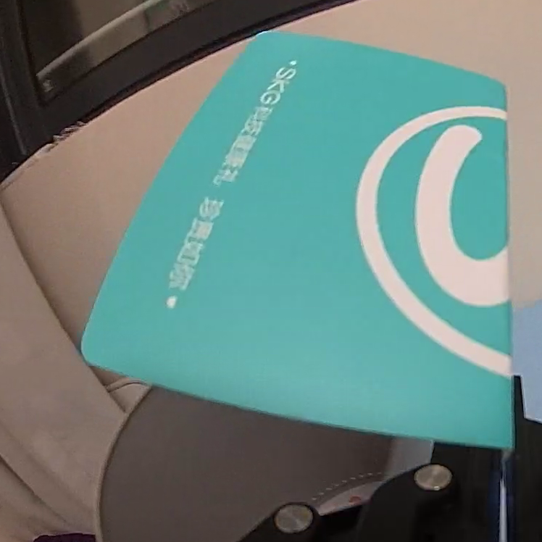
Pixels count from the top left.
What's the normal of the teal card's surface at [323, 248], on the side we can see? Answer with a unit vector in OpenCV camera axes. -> x=-0.12, y=-0.49, z=-0.86
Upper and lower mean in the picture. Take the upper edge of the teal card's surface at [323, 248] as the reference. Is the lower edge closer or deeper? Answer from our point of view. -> Closer.
